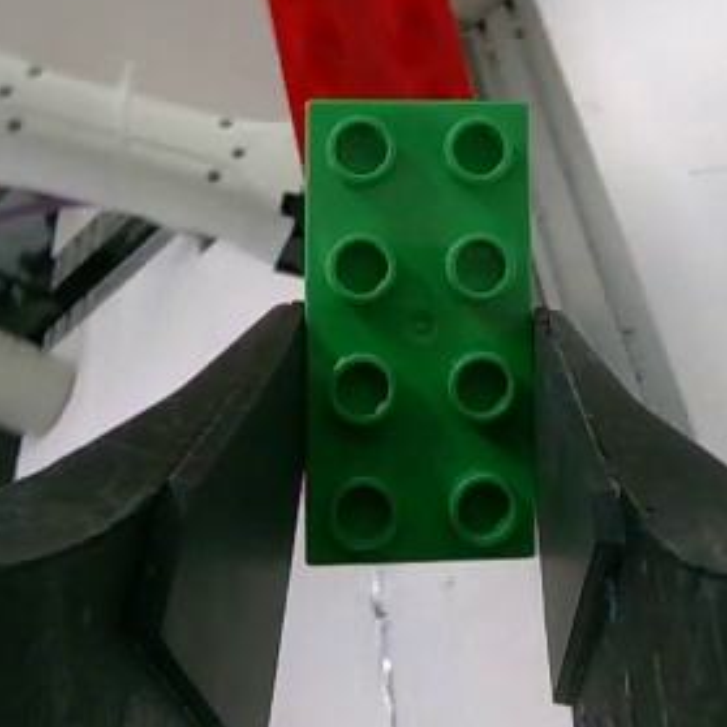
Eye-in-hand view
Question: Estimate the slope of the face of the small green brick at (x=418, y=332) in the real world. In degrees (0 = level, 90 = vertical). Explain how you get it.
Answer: Normal (right, down, forward): [-0.04, 0.01, -1.00]
Up: [-0.72, -0.37, -0.59]
Result: 52°

